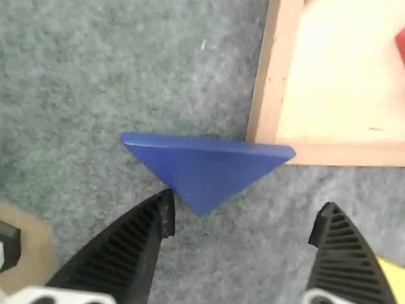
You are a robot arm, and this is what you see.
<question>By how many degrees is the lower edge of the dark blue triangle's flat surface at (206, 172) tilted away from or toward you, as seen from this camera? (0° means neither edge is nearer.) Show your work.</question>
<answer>Normal (right, down, forward): x=0.04, y=0.50, z=-0.86
Result: 34° away from me</answer>
